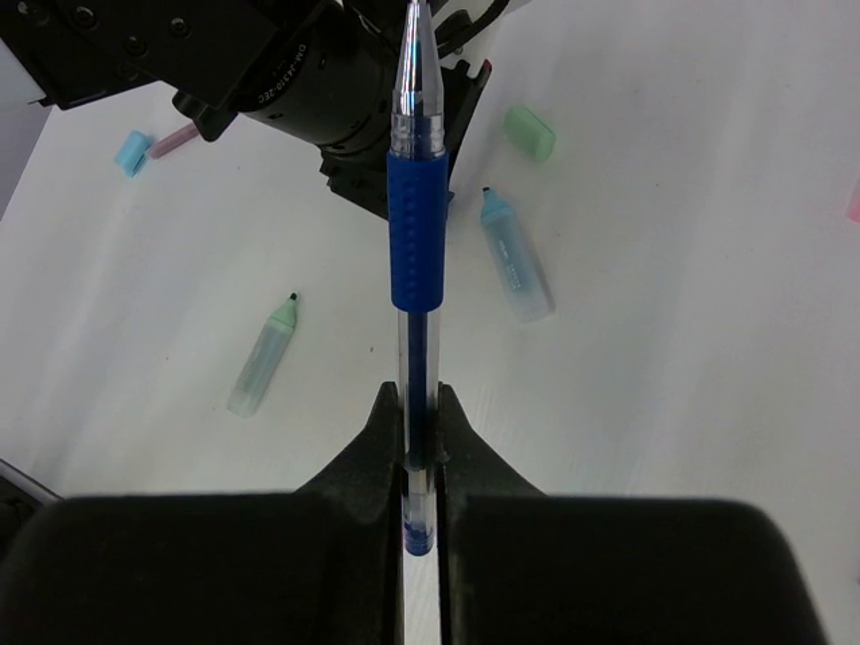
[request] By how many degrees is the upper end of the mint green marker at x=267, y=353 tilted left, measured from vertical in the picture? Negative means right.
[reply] -27
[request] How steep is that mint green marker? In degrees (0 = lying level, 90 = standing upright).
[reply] 1 deg
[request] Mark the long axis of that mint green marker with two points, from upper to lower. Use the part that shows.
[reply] x=296, y=294 and x=236, y=415
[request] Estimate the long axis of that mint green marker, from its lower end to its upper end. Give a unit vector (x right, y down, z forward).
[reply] x=0.44, y=-0.90, z=0.05
